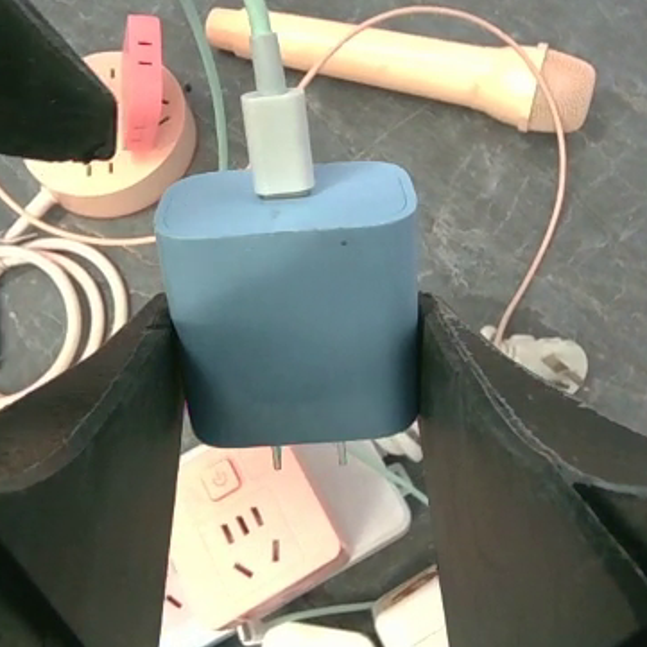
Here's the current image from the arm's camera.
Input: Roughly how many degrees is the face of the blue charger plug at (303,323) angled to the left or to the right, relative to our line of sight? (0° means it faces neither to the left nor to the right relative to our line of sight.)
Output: left by 2°
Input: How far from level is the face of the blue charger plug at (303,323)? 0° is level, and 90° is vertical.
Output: 50°
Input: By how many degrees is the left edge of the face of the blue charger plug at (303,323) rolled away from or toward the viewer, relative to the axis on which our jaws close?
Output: away by 1°
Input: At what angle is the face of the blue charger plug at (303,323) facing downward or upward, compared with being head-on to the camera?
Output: down by 32°
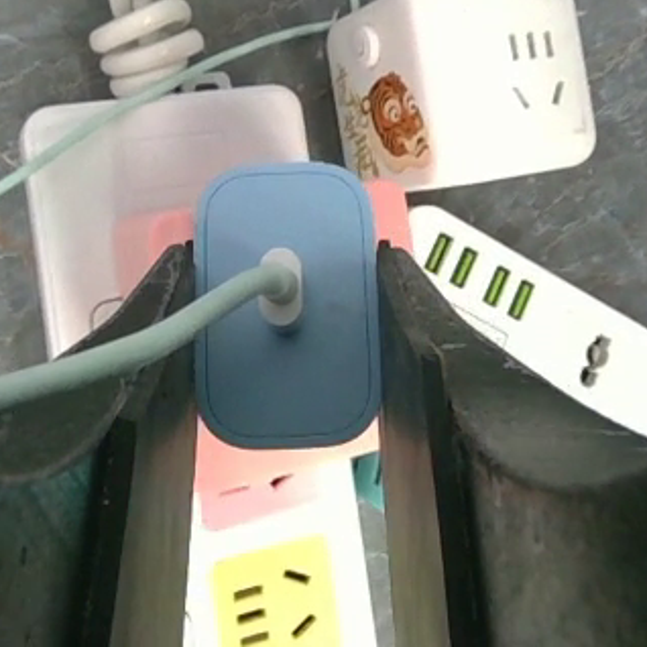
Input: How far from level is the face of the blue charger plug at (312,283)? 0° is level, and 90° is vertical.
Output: 20°
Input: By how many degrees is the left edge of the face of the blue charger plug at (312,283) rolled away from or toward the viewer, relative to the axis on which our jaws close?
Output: toward by 1°
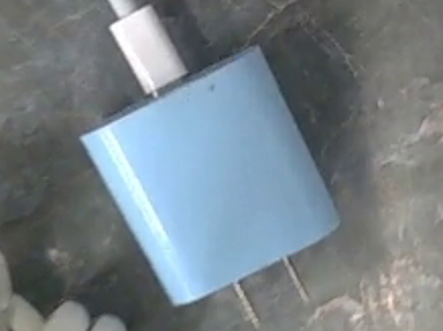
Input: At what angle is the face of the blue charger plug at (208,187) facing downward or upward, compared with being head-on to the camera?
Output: down by 9°
